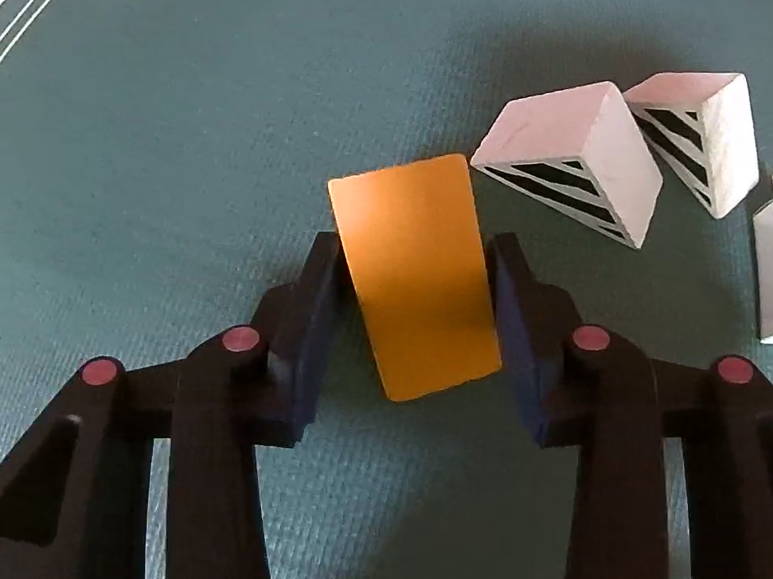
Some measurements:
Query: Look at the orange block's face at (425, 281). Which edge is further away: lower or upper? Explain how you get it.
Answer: Normal (right, down, forward): (0.14, 0.39, -0.91)
Result: lower
